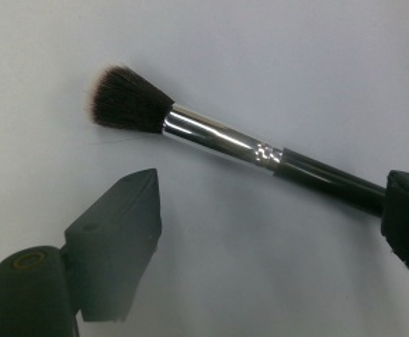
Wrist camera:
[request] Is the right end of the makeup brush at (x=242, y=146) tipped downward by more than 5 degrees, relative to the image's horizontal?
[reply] yes
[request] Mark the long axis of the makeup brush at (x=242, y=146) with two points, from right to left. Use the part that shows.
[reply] (x=385, y=203) and (x=95, y=88)
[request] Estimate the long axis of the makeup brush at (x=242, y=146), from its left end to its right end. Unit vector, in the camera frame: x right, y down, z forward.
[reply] [0.93, 0.37, -0.09]
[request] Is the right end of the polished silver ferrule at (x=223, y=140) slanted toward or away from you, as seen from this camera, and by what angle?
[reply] toward by 5 degrees
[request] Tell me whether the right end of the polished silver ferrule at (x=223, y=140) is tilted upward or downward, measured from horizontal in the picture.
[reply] down
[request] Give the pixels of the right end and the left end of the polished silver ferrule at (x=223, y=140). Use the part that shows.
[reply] (x=279, y=162) and (x=165, y=116)
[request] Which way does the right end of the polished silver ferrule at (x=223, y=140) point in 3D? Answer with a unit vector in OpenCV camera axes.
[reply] [0.92, 0.38, -0.11]
